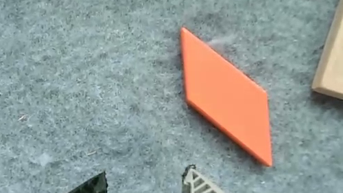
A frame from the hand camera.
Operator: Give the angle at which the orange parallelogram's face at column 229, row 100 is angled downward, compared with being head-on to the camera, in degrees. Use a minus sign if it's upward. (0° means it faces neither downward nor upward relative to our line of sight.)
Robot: -6
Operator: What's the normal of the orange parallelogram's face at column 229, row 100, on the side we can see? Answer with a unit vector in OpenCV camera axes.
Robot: (0.03, -0.13, -0.99)
